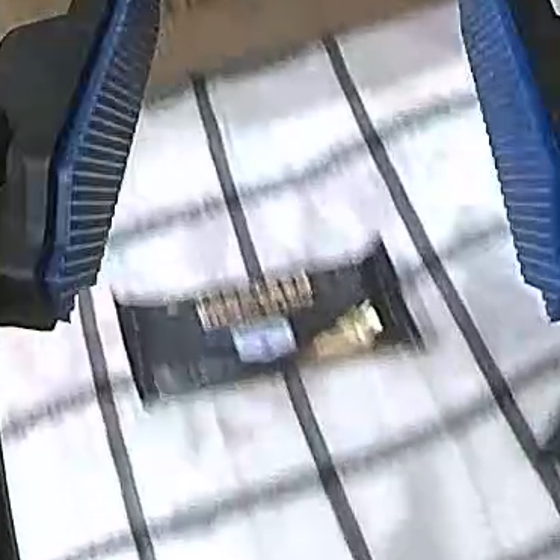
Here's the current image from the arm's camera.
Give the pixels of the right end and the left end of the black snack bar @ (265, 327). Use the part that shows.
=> (402, 284) and (126, 361)
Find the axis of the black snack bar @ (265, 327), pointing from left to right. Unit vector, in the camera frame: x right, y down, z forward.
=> (0.95, -0.30, 0.04)
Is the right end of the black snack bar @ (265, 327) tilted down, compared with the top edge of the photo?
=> no
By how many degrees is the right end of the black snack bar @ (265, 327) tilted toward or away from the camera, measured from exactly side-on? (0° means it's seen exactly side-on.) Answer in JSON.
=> {"direction": "away", "degrees": 1}
